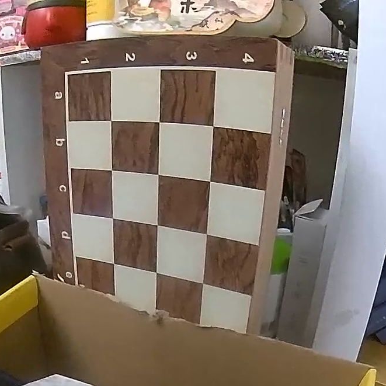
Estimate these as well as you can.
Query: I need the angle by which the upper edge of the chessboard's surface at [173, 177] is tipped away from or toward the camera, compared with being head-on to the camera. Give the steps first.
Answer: Normal (right, down, forward): [-0.39, 0.19, -0.90]
Result: toward by 10°
